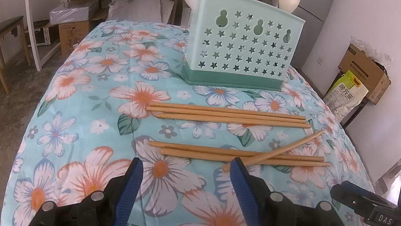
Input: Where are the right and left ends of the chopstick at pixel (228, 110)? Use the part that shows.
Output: (305, 118) and (149, 103)
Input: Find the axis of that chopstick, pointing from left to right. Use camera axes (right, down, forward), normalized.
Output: (0.97, 0.08, 0.25)
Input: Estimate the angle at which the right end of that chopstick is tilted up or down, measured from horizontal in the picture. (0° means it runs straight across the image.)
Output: Down by 5°.
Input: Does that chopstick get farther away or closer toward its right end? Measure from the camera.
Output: Farther away.
